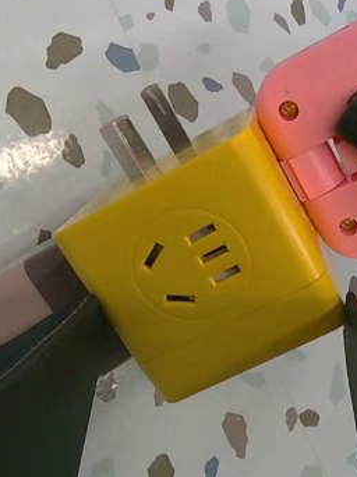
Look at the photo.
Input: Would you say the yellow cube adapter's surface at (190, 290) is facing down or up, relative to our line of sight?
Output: Down.
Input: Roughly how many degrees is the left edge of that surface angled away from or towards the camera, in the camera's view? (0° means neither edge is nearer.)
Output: Away from the camera by 8°.
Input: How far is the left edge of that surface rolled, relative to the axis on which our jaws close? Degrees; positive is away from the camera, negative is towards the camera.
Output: 2
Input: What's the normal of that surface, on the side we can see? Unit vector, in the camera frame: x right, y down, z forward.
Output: (-0.15, 0.25, -0.96)
